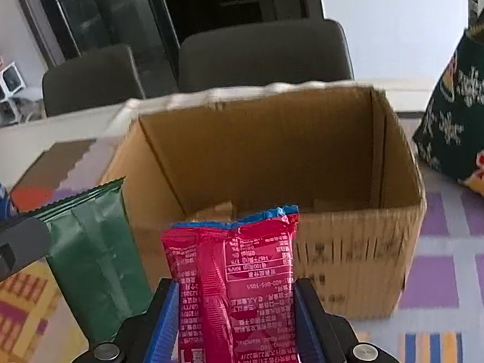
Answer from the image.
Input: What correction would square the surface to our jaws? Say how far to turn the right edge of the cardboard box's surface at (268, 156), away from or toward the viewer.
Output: Turn it away from the viewer by 8 degrees.
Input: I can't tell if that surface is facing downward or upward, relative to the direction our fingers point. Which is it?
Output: Downward.
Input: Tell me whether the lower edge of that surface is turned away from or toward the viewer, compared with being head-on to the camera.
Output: Away from the viewer.
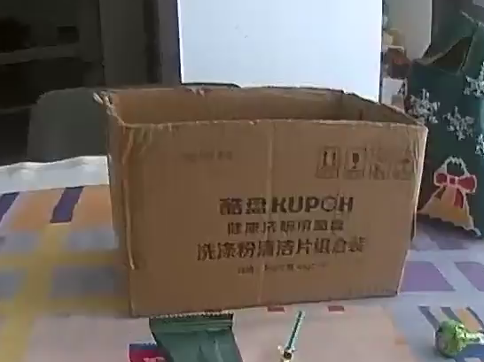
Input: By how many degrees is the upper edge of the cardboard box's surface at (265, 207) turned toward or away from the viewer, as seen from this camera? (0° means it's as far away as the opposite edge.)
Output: Toward the viewer by 24 degrees.
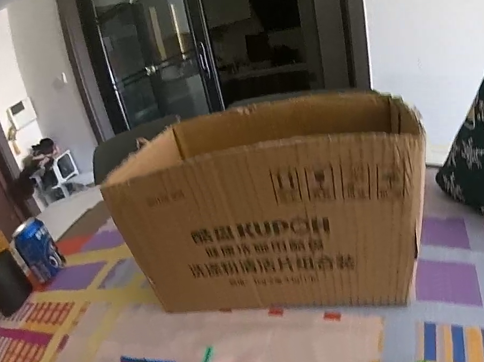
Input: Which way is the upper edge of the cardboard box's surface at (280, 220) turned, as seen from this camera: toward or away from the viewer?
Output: Toward the viewer.
